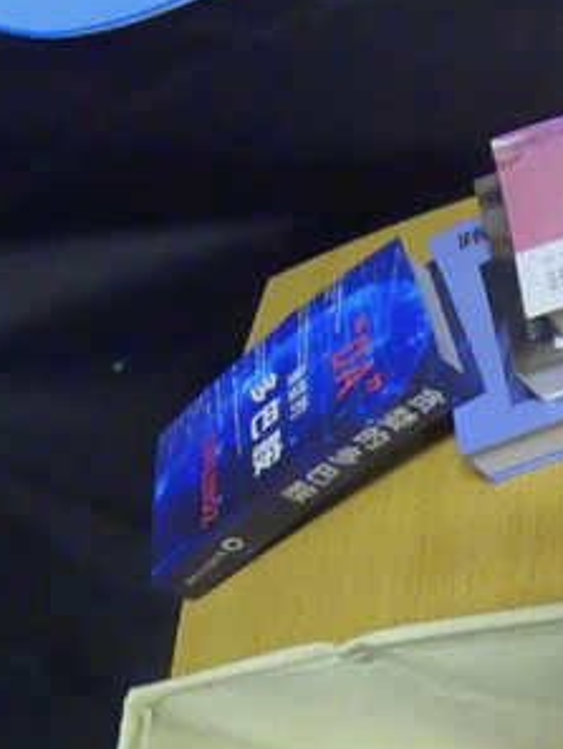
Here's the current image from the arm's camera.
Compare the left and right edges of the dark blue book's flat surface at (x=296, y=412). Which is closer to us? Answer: Right
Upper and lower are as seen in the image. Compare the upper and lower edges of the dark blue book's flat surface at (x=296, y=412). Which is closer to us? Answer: Lower
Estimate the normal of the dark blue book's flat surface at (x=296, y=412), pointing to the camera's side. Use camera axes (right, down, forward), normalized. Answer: (-0.78, -0.44, -0.44)
